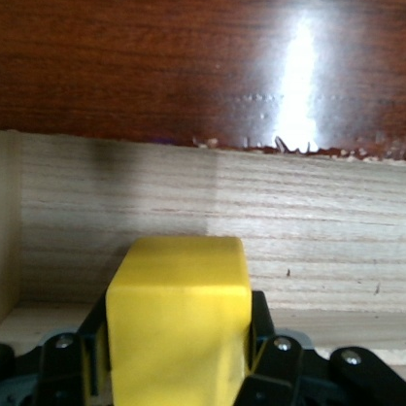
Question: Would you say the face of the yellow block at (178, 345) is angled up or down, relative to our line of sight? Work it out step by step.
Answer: Normal (right, down, forward): [0.01, 0.21, -0.98]
Result: Down

